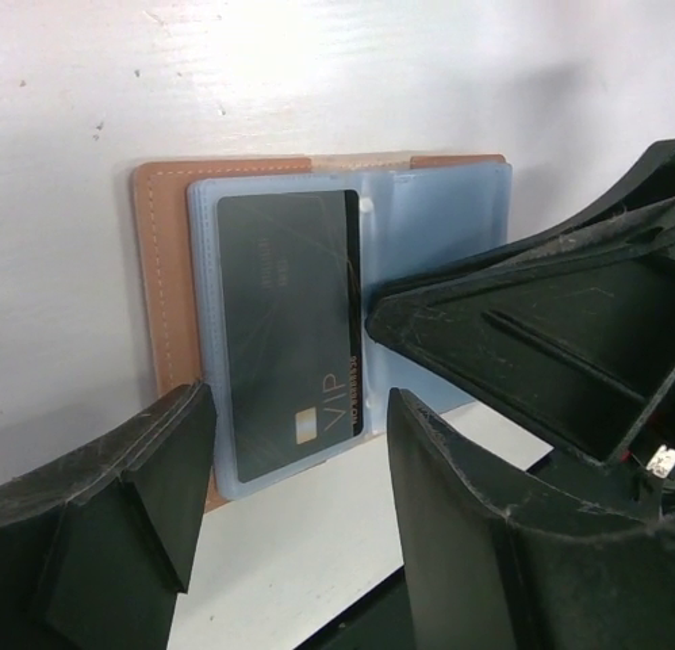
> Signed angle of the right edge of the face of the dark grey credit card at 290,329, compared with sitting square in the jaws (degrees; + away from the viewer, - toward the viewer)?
37
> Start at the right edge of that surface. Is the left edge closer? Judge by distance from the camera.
yes
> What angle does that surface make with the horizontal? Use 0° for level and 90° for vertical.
3 deg
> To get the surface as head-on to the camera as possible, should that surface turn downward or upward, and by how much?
turn it upward by 13 deg
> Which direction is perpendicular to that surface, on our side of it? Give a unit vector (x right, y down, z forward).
(0.61, 0.18, -0.77)
